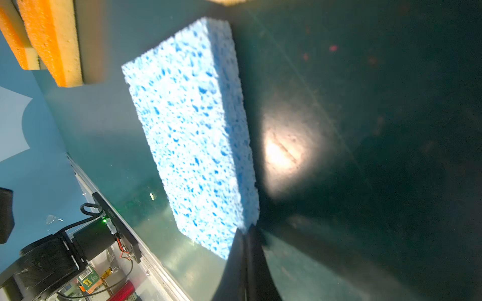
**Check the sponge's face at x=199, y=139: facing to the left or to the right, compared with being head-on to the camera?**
left

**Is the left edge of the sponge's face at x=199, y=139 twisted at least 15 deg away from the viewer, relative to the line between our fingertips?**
yep

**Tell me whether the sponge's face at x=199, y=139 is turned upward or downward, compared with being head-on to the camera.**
down

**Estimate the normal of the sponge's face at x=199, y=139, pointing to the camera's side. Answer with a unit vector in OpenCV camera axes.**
(-0.55, 0.38, -0.74)

